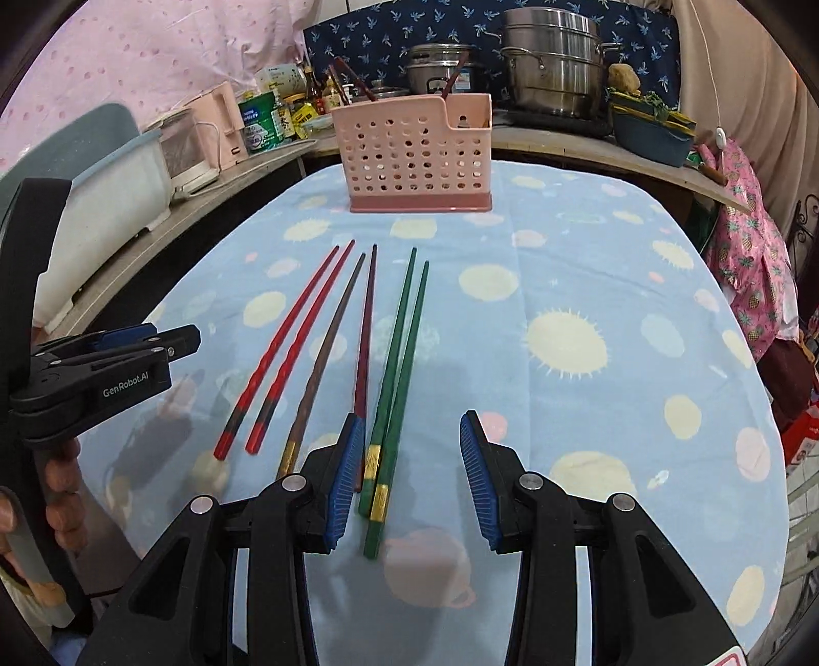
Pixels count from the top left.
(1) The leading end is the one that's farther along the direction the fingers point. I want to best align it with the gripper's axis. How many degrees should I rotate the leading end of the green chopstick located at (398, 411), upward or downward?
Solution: Turn it down by 33 degrees
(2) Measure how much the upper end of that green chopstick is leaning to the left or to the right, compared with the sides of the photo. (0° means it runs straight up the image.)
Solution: Right by 11 degrees
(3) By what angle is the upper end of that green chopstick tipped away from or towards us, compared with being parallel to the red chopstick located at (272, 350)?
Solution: Away by 2 degrees
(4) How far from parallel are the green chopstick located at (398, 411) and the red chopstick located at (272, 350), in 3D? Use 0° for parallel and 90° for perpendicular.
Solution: 4 degrees
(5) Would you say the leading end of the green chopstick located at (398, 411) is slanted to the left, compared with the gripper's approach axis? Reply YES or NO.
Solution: NO
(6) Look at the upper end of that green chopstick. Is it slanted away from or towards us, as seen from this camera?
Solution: Away
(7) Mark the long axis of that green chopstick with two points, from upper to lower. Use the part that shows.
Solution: (427, 261) and (369, 558)
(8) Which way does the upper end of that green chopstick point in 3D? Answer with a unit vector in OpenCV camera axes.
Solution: [0.15, -0.71, 0.69]
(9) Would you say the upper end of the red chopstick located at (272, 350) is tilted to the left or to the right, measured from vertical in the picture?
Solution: Right
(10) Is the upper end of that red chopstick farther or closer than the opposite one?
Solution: Farther
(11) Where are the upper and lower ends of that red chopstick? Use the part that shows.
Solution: (338, 245) and (217, 459)
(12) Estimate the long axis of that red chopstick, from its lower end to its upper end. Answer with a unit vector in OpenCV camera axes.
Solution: [0.20, -0.72, 0.66]
